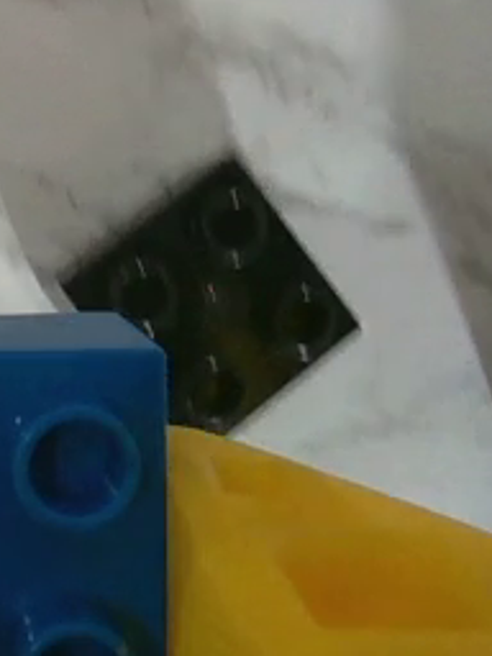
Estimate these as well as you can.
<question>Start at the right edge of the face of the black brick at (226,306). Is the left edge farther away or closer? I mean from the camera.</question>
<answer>closer</answer>
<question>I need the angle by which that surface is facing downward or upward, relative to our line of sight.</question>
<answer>0 degrees</answer>
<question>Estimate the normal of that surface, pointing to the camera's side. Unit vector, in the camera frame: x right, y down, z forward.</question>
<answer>x=0.40, y=0.02, z=-0.92</answer>
